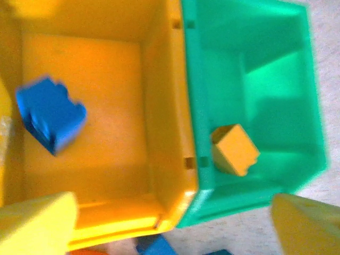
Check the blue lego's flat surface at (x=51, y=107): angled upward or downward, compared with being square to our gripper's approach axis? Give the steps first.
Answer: Normal (right, down, forward): (0.36, -0.22, -0.91)
Fingers: (0.02, -0.46, 0.89)
Result: up
